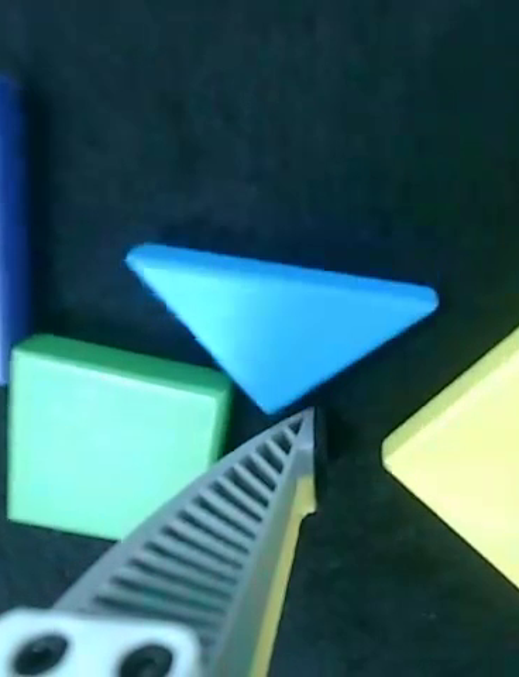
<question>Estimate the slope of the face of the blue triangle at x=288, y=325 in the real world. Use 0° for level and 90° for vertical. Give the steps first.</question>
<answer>Normal (right, down, forward): x=-0.17, y=0.40, z=-0.90
Up: x=-0.15, y=0.39, z=-0.91
Result: 1 degree</answer>
